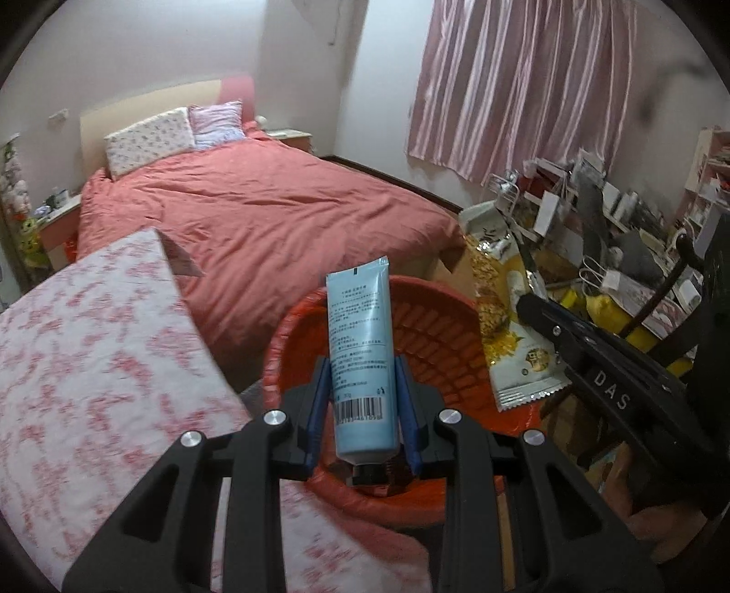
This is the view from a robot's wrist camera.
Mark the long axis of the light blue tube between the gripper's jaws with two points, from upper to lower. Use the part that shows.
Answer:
[360, 257] and [362, 464]
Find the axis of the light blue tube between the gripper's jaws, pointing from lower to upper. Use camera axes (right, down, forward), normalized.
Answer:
(-0.02, -0.83, 0.56)
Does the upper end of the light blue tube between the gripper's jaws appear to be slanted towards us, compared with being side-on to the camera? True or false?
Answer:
False
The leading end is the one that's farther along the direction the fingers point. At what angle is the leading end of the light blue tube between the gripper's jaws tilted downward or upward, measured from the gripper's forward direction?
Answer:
41 deg upward
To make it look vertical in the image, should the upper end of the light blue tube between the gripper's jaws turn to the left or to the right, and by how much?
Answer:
Turn it 1 deg to the right
